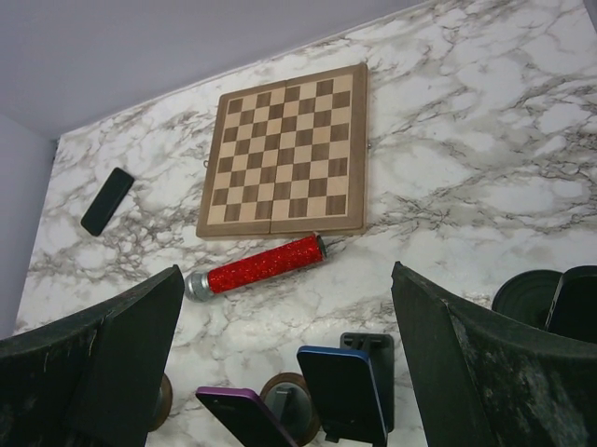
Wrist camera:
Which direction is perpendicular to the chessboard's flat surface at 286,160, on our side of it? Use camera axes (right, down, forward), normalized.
(-0.38, -0.33, -0.86)
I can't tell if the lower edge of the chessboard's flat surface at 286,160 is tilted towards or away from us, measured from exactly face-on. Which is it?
Towards
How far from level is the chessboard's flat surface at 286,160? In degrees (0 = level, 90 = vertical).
0°
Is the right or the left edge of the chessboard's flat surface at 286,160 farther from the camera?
Left
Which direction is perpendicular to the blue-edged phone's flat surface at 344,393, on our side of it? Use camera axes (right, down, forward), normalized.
(-0.29, 0.53, -0.80)
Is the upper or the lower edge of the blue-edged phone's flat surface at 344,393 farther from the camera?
Lower
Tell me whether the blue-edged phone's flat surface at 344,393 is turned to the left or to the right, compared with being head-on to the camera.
Left
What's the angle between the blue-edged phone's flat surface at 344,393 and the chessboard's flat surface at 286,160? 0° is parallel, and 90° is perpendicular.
51°
